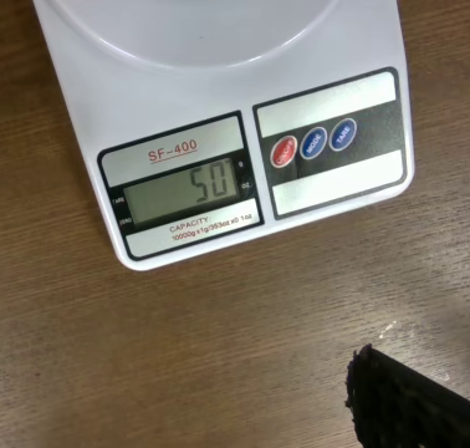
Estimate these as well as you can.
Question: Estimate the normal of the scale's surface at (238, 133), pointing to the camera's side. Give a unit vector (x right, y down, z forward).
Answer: x=0.23, y=0.27, z=-0.93

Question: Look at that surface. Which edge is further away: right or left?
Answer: right

